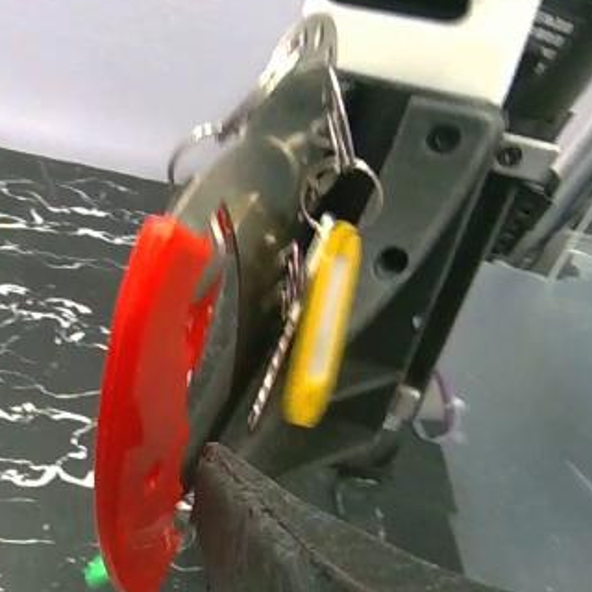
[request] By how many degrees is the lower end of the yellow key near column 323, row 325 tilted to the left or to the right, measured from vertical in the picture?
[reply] to the left by 13°
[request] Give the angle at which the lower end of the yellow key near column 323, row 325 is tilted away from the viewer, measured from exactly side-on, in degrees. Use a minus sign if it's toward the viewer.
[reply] -3
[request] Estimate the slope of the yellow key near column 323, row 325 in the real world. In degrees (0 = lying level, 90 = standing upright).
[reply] 49°
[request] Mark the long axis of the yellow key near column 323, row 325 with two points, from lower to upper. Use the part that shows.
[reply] column 300, row 425 and column 346, row 222
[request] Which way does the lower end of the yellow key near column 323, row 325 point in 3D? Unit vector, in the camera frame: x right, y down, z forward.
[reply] x=-0.20, y=0.98, z=-0.08
